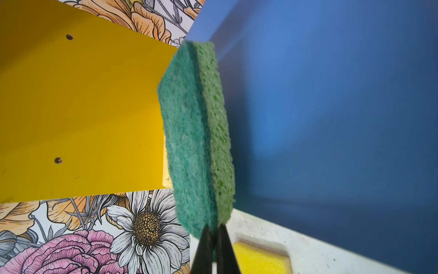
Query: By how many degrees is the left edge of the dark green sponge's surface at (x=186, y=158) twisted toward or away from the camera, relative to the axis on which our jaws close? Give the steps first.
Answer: Normal (right, down, forward): x=-0.78, y=0.05, z=-0.63
Line between the fingertips: x=1.00, y=0.00, z=0.04
Result: 53° away from the camera
